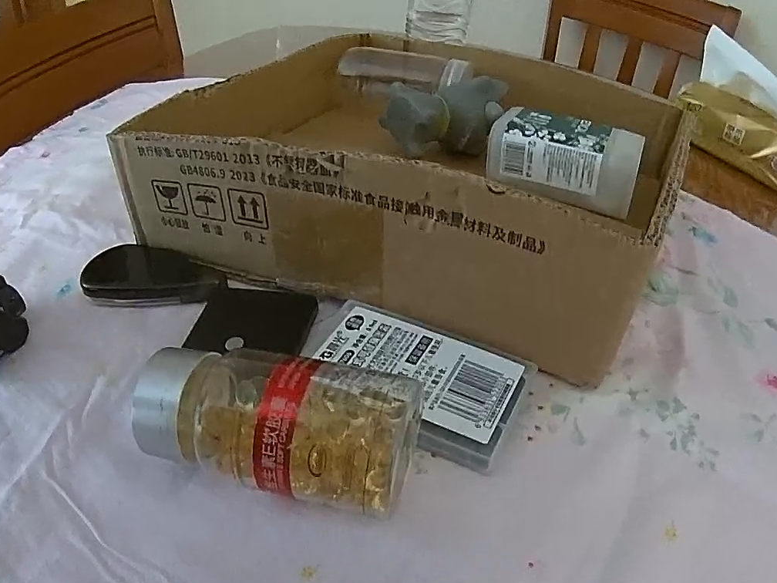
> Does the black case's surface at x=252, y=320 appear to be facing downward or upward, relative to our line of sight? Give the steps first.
Normal (right, down, forward): [0.02, -0.78, -0.62]
Result: up
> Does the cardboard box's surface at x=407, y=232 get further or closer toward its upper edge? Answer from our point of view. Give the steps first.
Normal (right, down, forward): [-0.44, 0.53, -0.72]
Result: closer
